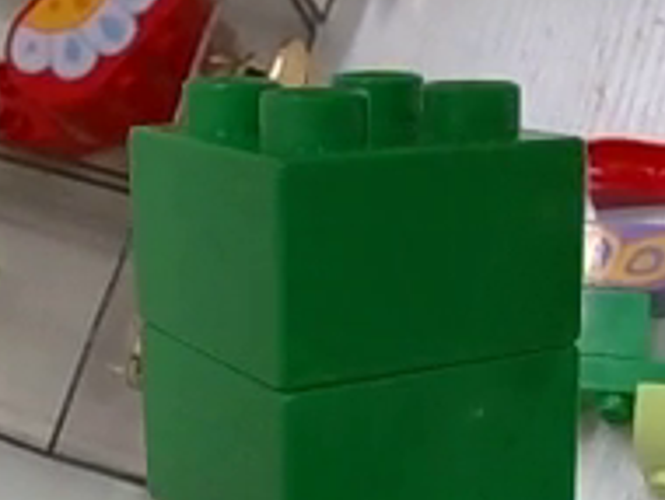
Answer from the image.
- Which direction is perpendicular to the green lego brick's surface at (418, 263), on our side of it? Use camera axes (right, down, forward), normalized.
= [0.46, 0.15, -0.88]
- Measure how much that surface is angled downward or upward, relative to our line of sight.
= 11 degrees downward
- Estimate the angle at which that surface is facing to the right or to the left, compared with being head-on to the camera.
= 31 degrees to the right
